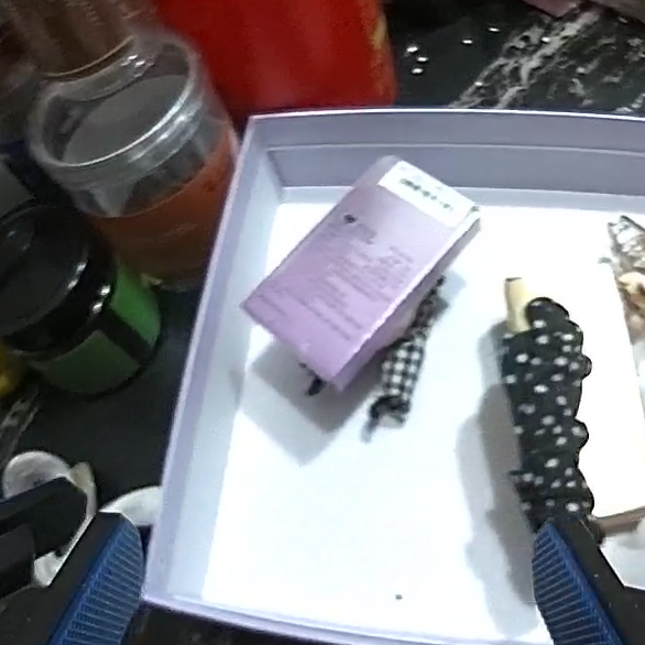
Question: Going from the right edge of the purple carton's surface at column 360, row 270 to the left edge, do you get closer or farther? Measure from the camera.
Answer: farther

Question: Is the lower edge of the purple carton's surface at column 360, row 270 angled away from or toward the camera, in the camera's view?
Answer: toward

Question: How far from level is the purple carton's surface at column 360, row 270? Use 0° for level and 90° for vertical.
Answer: 2°

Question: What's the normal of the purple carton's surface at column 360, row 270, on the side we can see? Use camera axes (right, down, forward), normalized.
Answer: (-0.22, -0.38, -0.90)

